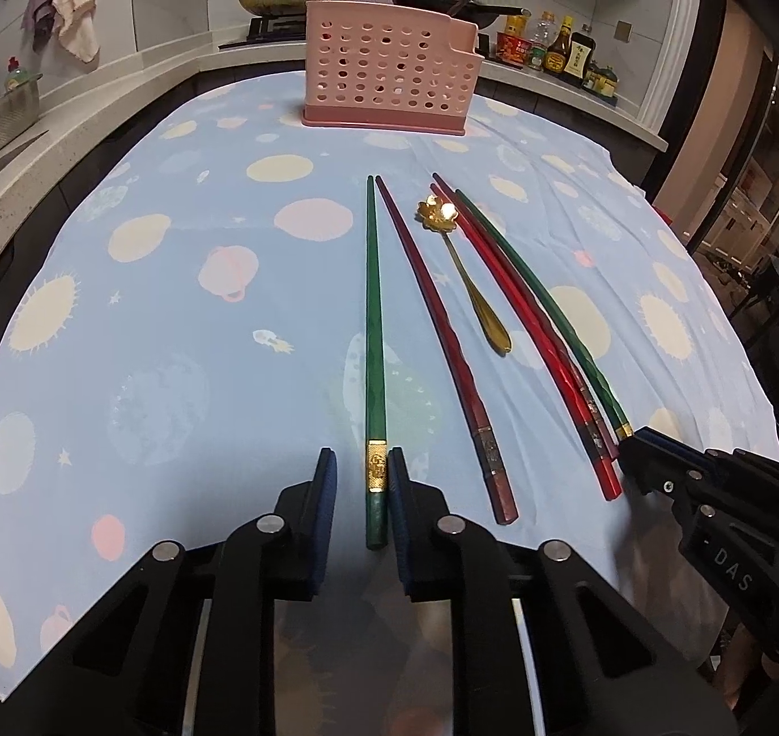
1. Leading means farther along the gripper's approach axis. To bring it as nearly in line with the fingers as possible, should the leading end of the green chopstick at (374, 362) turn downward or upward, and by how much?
Turn it 43° down.
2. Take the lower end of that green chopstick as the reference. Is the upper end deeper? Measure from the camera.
Yes.
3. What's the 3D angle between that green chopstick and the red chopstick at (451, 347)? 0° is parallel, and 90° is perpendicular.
11°.
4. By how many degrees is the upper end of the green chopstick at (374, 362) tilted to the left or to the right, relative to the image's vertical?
1° left.
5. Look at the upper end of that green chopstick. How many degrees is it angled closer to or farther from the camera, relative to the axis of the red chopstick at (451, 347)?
2° farther.
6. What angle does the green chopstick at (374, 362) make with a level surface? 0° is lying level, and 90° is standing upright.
0°.
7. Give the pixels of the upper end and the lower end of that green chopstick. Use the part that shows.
(370, 176) and (376, 549)
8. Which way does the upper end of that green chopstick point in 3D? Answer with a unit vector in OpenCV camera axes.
(-0.04, -0.86, 0.52)
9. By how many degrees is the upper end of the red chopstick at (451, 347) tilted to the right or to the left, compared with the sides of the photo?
21° left.
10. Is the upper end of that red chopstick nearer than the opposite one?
No.
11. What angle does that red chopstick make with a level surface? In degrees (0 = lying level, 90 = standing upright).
1°.
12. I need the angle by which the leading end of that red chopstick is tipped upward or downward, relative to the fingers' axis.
44° up.
